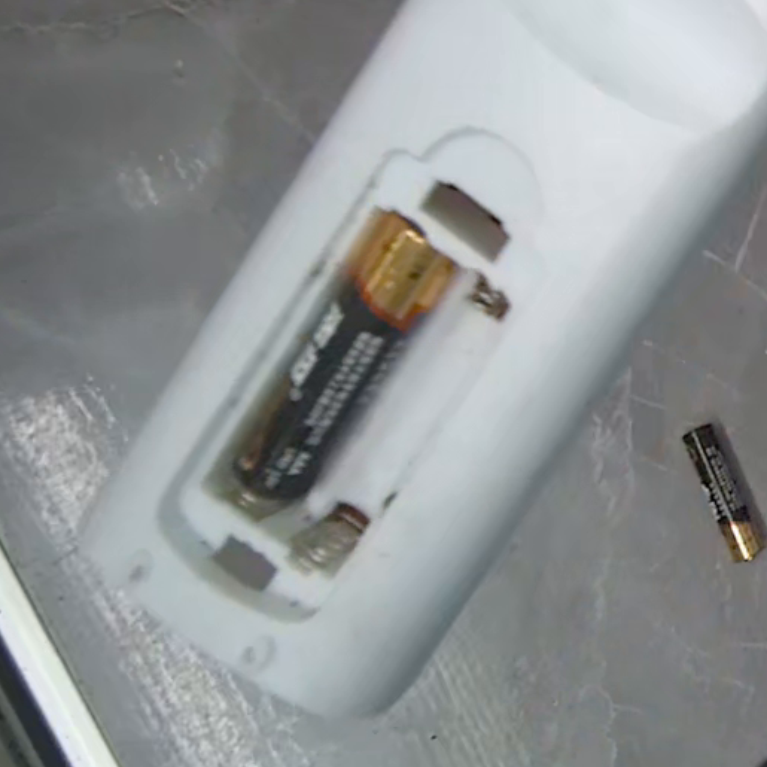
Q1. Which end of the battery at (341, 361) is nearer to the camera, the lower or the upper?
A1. The upper end.

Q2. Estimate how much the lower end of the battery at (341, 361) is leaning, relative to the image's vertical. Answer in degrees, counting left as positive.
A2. 32

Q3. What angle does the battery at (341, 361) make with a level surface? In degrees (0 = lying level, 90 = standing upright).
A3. 28 deg.

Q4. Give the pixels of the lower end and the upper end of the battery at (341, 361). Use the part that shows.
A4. (248, 510) and (424, 226)

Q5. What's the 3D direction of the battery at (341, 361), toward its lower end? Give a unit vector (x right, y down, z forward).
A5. x=-0.41, y=0.77, z=0.48

